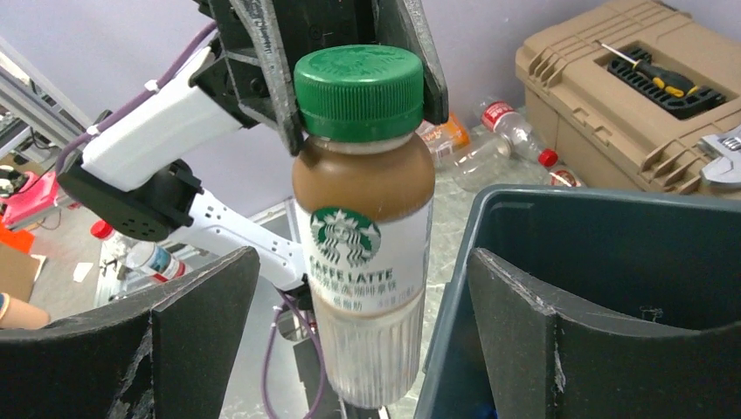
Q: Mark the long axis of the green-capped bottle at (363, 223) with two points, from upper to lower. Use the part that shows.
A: (356, 45) and (370, 408)
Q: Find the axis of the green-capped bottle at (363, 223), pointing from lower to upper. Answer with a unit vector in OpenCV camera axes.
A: [-0.03, -0.90, -0.43]
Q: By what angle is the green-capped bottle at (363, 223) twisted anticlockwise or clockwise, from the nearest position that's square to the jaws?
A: anticlockwise by 1 degree
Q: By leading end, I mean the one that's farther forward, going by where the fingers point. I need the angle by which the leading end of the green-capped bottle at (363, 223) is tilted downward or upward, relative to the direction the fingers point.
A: up by 66 degrees
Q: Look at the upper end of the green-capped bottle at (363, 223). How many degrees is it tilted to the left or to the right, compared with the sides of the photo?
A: left by 2 degrees
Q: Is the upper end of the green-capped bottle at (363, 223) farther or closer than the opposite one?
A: closer
